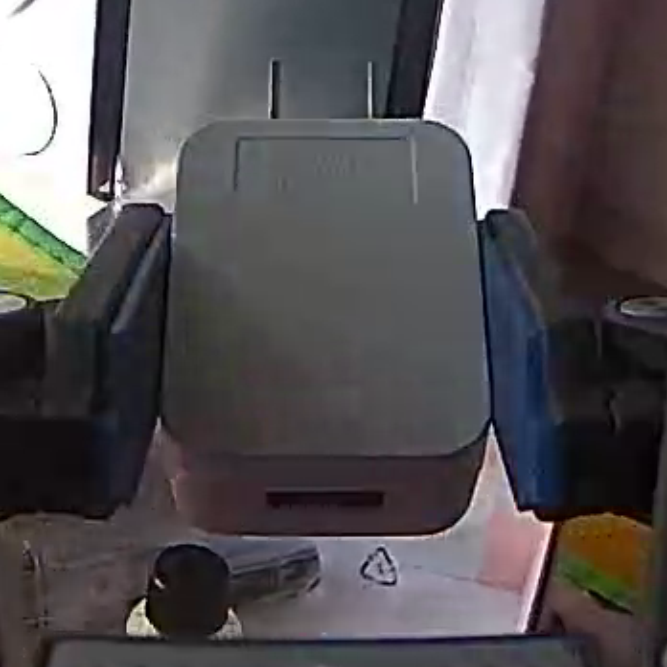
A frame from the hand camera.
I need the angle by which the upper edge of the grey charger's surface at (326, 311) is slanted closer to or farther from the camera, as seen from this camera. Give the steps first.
Normal (right, down, forward): [0.01, -0.51, -0.86]
Result: Farther by 31 deg
